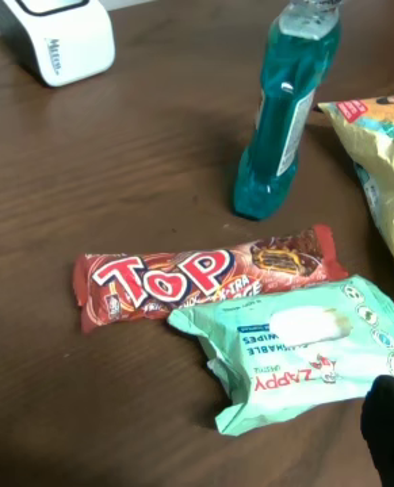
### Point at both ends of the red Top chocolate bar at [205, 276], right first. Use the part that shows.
[342, 252] and [75, 299]

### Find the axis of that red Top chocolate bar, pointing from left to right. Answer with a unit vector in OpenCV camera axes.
(0.95, -0.15, 0.26)

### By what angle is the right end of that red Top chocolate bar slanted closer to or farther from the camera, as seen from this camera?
Farther by 17°.

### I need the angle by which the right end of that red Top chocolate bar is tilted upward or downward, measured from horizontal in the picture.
Up by 10°.

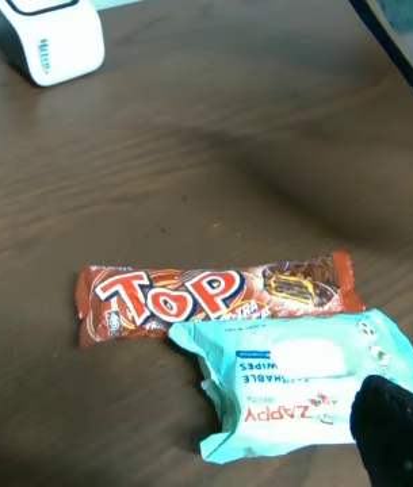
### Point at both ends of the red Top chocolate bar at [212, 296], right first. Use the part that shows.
[360, 282] and [76, 308]

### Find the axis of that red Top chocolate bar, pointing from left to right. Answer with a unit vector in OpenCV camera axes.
(0.98, -0.09, 0.19)

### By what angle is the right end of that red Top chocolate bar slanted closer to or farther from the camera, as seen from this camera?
Farther by 12°.

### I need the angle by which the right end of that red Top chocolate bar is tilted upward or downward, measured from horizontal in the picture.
Up by 5°.

